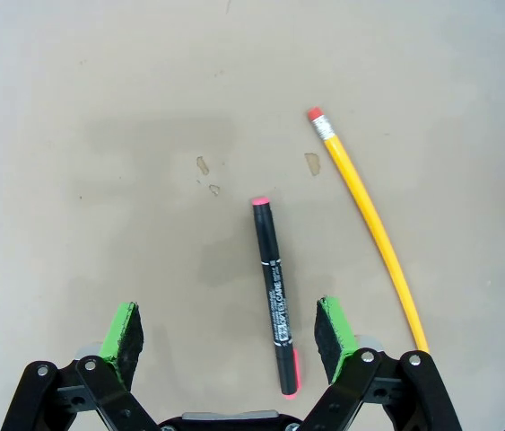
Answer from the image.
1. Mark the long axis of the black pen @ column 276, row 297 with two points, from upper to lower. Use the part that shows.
column 259, row 197 and column 291, row 398
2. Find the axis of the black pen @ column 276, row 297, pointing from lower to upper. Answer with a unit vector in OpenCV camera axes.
(-0.18, -0.96, -0.19)
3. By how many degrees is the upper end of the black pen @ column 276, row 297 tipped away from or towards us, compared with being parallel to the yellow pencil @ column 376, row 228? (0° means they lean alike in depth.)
0 deg.
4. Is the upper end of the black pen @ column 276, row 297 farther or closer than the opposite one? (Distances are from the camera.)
Closer.
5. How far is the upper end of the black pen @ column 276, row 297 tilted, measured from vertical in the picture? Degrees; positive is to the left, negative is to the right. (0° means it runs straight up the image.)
9
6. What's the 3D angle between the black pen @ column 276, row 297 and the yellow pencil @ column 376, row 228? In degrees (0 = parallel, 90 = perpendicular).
21 deg.
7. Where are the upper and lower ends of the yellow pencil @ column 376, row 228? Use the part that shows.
column 312, row 109 and column 425, row 353
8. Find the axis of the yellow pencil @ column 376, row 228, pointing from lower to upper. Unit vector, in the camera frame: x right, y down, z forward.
(-0.52, -0.83, -0.19)
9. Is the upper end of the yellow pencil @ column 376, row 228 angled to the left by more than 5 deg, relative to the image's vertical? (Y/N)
Y
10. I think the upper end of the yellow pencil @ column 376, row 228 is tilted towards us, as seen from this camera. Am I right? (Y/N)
Y
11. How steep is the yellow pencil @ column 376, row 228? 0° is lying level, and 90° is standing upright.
0 deg.
